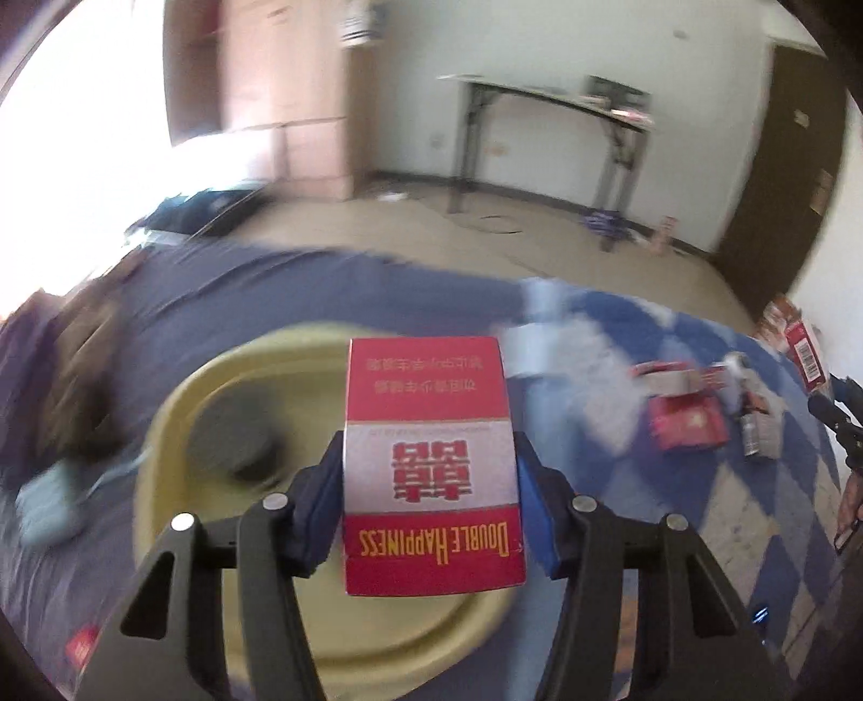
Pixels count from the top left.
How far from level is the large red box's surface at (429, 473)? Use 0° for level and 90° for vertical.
11°

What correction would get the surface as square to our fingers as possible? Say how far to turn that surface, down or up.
Turn it 44° down

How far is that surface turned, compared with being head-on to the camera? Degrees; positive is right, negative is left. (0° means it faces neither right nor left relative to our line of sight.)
3

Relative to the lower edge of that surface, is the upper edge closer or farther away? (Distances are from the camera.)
Farther away

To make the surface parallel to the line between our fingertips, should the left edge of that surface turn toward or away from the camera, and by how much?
Turn it 2° away from the camera

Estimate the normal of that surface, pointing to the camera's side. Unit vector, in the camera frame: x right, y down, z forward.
(0.06, -0.49, -0.87)

